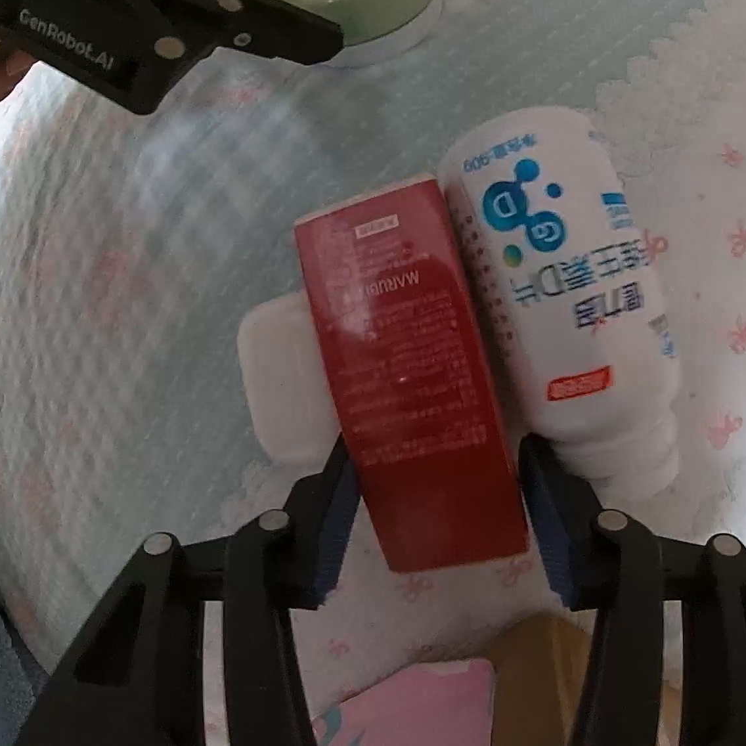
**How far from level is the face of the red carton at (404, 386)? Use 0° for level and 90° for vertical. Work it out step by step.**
Normal (right, down, forward): (-0.27, 0.16, -0.95)
Up: (-0.26, 0.09, -0.96)
Result: 4°

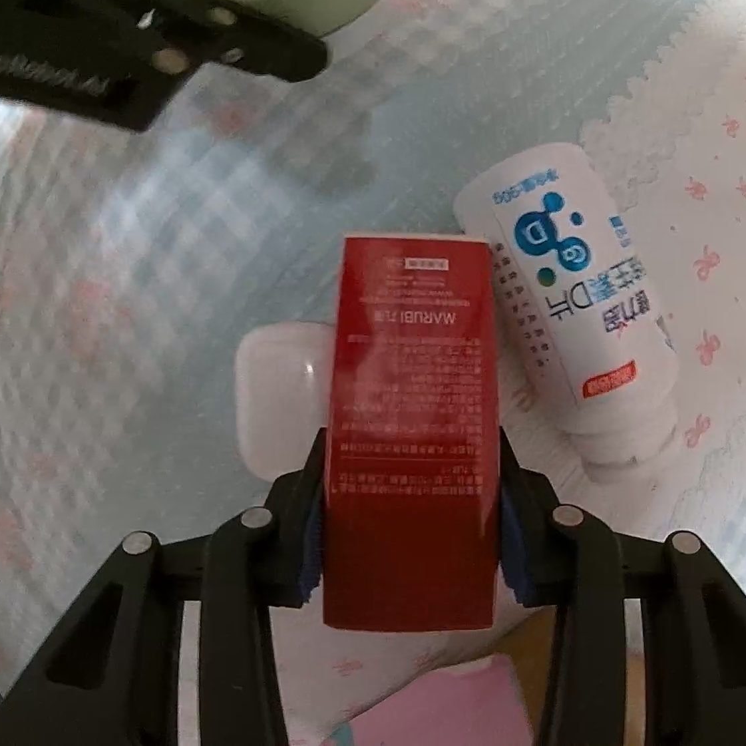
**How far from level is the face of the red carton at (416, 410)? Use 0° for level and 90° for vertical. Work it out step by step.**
Normal (right, down, forward): (-0.06, -0.19, -0.98)
Up: (-0.10, 0.05, -0.99)
Result: 14°

